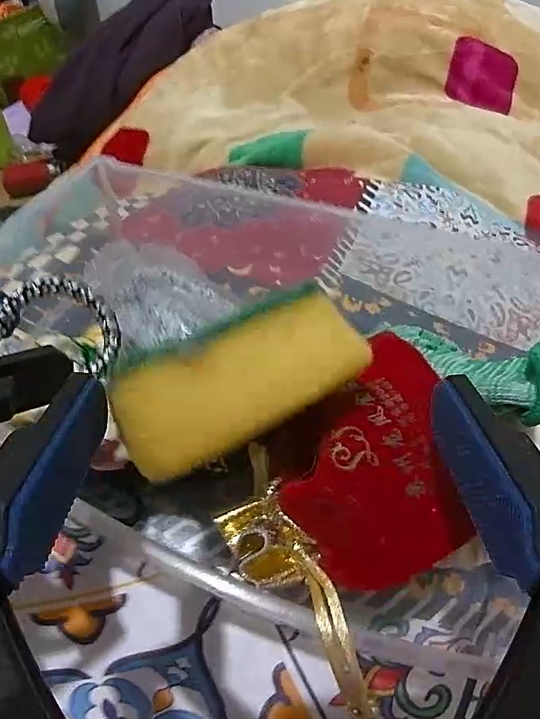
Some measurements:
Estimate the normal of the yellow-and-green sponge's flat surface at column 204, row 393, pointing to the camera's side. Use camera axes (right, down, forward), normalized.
x=-0.20, y=-0.33, z=-0.92
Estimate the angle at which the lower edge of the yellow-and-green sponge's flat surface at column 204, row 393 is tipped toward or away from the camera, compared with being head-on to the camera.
Toward by 17°.
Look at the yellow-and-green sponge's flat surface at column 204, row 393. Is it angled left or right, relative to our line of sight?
Left.
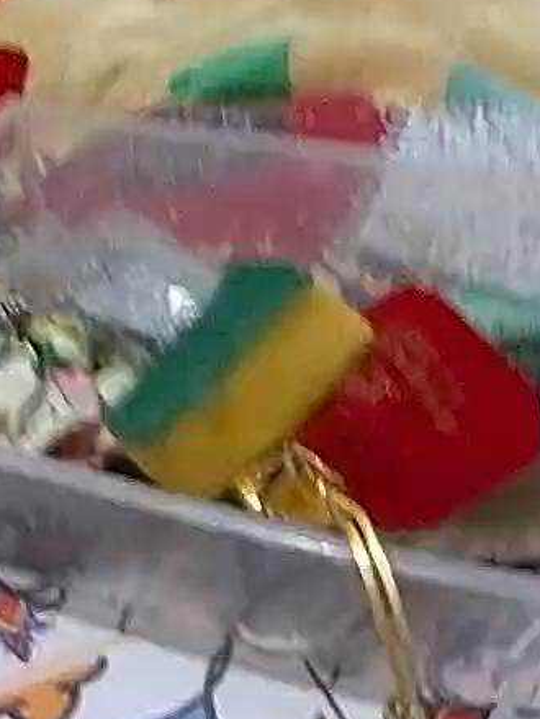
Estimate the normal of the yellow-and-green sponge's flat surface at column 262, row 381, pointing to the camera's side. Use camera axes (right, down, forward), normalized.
x=0.31, y=0.10, z=-0.94
